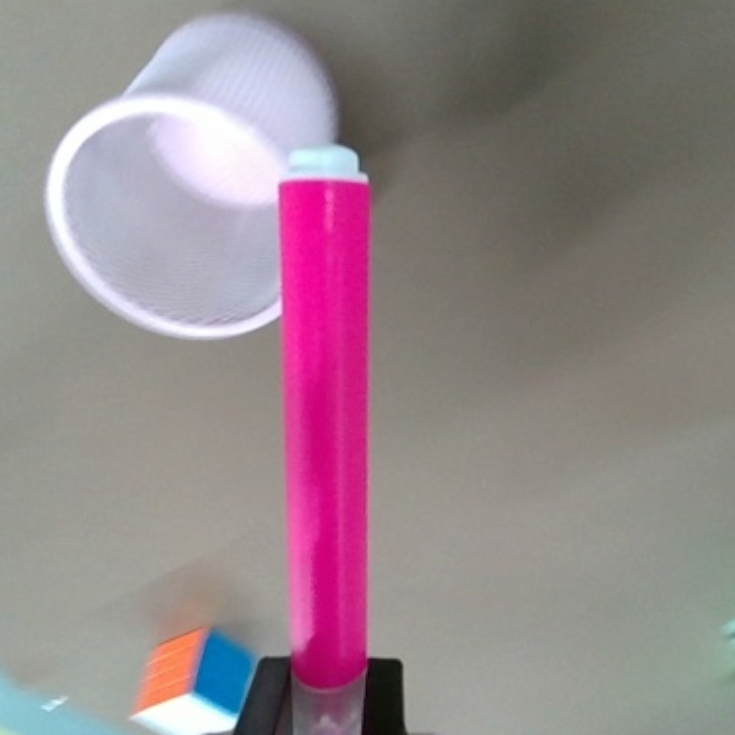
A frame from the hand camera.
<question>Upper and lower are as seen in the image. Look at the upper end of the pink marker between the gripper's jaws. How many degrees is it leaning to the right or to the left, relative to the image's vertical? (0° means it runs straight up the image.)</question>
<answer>left by 1°</answer>
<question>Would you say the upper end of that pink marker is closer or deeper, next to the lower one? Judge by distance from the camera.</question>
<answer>closer</answer>
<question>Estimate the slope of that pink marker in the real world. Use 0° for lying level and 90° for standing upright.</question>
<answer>21°</answer>
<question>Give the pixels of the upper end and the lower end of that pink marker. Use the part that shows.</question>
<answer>(322, 146) and (330, 688)</answer>
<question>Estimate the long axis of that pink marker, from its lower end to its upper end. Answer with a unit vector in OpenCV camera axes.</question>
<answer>x=0.01, y=-0.95, z=-0.32</answer>
